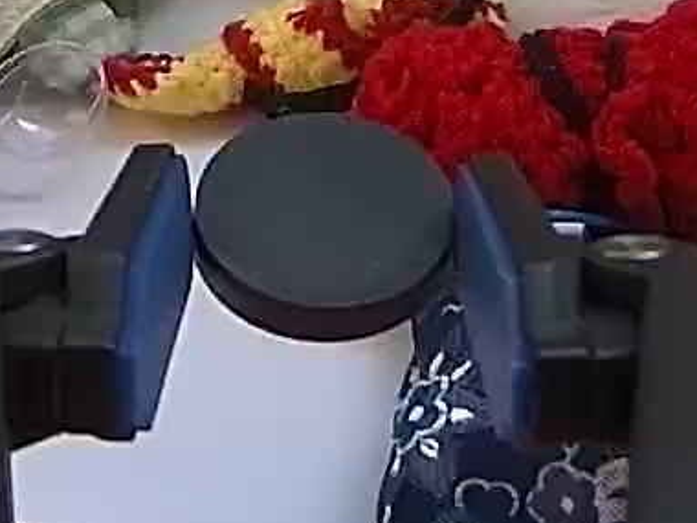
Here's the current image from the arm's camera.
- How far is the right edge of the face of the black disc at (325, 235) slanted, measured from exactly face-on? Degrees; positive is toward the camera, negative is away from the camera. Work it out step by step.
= Normal (right, down, forward): [0.05, -0.63, -0.77]
Result: -3
